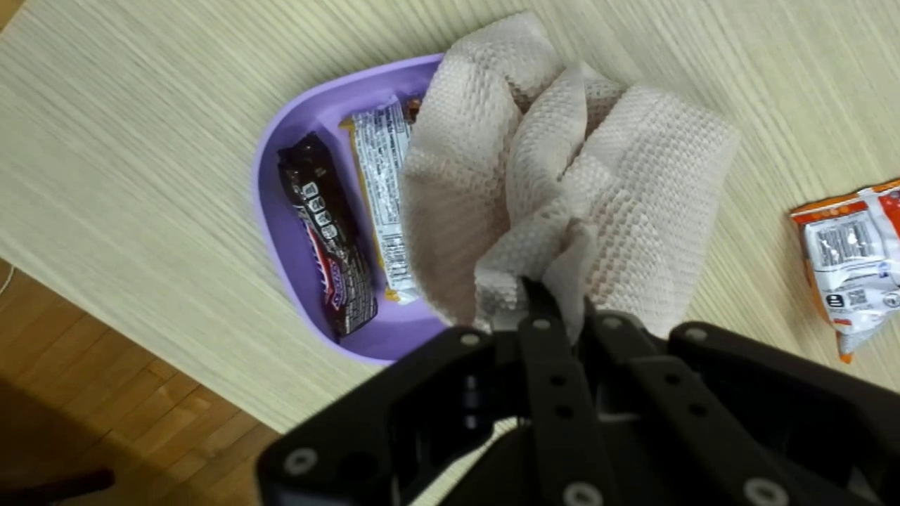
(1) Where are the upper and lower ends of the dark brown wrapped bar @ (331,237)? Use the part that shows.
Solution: (298,137) and (364,333)
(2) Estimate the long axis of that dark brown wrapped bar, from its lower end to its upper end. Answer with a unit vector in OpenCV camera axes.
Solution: x=-0.19, y=-0.87, z=-0.46
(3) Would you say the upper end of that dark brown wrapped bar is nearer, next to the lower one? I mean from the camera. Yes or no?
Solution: yes
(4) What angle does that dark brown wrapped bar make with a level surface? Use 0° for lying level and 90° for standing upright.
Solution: 1°
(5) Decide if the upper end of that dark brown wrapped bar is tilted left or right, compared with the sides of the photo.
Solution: left
